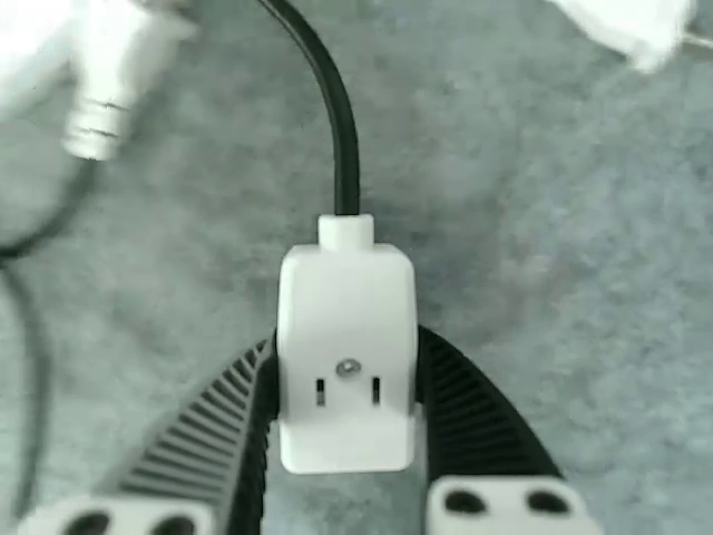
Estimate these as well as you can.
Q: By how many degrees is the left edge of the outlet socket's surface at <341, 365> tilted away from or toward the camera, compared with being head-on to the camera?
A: 0°
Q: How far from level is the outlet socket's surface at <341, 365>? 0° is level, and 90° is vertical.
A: 9°
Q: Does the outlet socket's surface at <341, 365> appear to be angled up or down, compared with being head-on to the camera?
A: down
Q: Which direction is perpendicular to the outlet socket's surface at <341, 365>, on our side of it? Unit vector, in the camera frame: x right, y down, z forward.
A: x=0.03, y=0.11, z=-0.99
